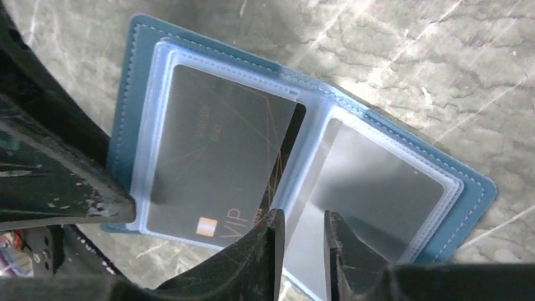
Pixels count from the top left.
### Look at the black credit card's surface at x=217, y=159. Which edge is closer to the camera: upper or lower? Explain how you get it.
Normal (right, down, forward): [-0.09, 0.40, -0.91]
Result: The upper edge.

